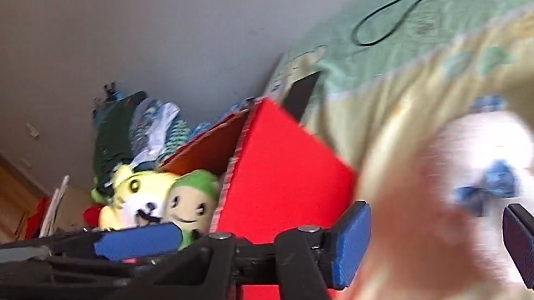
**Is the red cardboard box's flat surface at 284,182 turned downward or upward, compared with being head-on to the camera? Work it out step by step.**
Normal (right, down, forward): x=0.62, y=-0.26, z=-0.74
Result: Upward.

